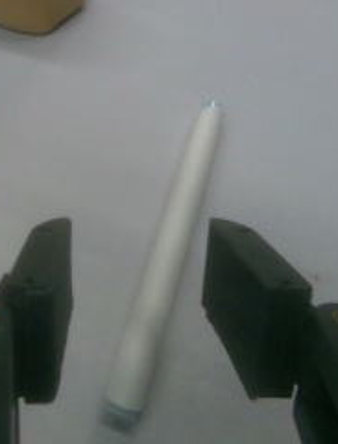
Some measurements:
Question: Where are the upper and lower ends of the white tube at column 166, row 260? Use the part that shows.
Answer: column 214, row 102 and column 116, row 423

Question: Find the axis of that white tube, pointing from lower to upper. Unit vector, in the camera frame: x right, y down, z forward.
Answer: (0.25, -0.79, 0.56)

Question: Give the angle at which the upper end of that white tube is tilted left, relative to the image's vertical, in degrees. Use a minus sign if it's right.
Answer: -17

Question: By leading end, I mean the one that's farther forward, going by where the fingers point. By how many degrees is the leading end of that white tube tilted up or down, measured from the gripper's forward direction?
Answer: Up by 39 deg.

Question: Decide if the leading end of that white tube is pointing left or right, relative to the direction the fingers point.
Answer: Right.

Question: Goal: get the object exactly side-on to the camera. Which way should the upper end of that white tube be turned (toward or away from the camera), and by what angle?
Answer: Turn it toward the camera by 35 deg.

